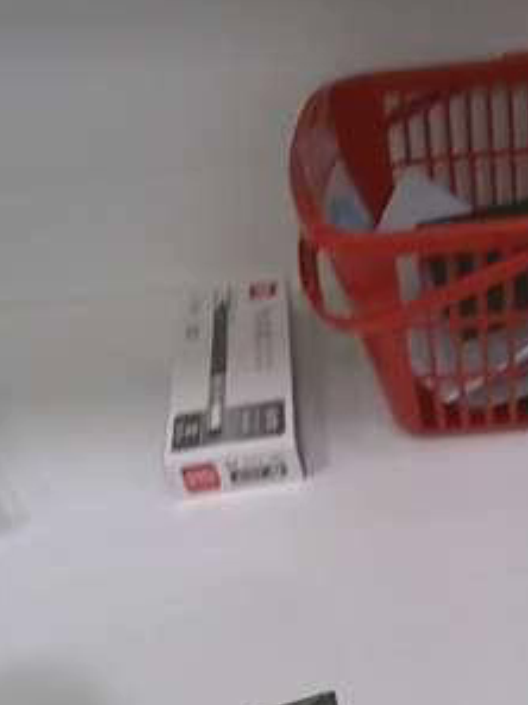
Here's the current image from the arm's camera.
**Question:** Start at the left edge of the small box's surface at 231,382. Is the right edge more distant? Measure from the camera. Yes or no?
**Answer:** No

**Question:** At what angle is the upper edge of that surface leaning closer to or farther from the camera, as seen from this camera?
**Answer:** 55° farther

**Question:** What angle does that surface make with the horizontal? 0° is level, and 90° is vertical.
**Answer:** 0°

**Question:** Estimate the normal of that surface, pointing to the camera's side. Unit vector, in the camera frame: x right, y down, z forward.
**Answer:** x=-0.20, y=-0.81, z=-0.55

